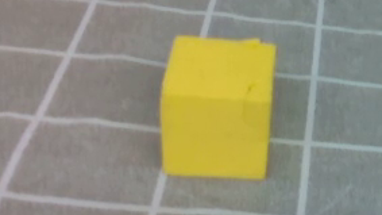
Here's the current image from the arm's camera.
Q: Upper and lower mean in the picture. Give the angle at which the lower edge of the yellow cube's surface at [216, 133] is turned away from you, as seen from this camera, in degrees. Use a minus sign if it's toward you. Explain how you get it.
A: Normal (right, down, forward): x=-0.12, y=0.61, z=-0.78
Result: 40
